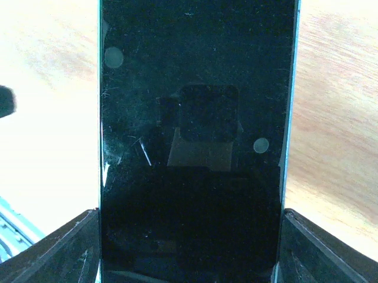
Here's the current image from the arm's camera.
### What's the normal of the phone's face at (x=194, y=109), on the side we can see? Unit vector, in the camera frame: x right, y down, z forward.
x=-0.02, y=0.12, z=-0.99

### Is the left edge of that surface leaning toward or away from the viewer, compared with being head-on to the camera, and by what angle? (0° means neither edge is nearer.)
0 degrees

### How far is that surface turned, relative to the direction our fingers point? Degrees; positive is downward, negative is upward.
-19

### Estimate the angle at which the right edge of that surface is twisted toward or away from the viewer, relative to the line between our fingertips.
1 degree toward the viewer

